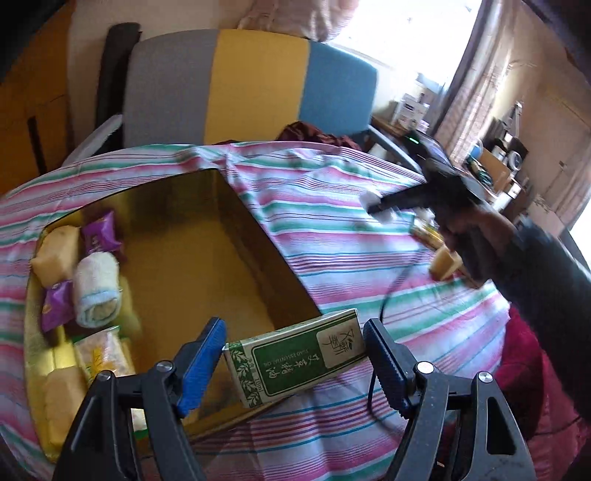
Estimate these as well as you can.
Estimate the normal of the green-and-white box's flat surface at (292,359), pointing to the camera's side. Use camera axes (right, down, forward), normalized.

[0.22, -0.46, -0.86]

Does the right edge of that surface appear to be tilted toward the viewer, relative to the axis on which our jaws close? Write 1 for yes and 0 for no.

0

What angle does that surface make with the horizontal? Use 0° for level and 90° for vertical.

17°

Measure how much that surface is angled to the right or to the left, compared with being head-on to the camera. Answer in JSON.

{"direction": "right", "degrees": 12}

